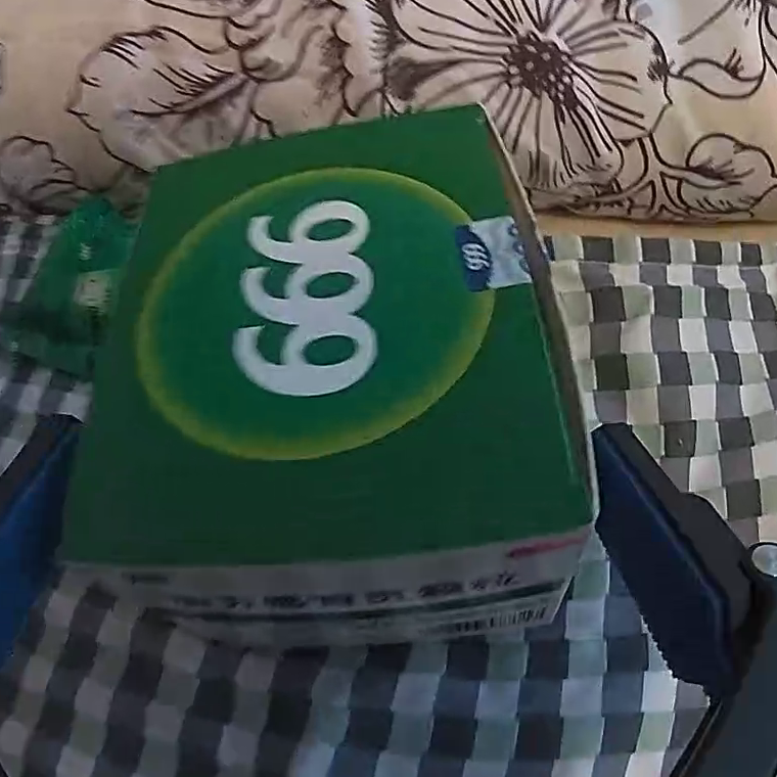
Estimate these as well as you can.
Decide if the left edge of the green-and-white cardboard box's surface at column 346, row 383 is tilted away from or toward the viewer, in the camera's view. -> away from the viewer
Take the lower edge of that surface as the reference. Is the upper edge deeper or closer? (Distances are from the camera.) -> deeper
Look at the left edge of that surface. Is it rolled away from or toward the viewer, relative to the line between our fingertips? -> away from the viewer
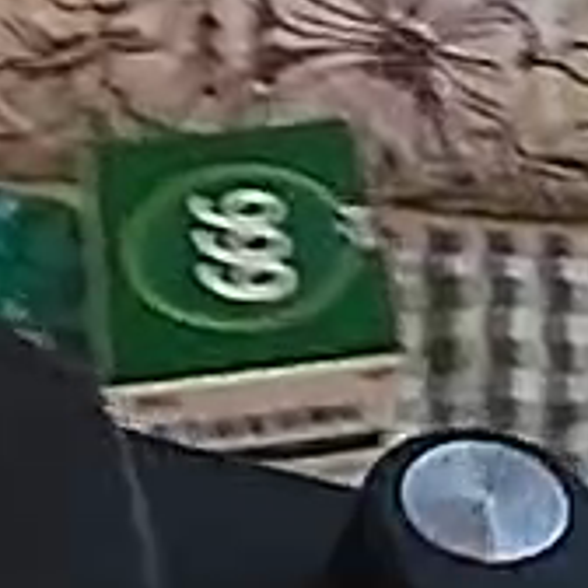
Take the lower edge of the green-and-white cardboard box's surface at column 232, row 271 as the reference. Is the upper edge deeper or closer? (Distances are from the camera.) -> deeper
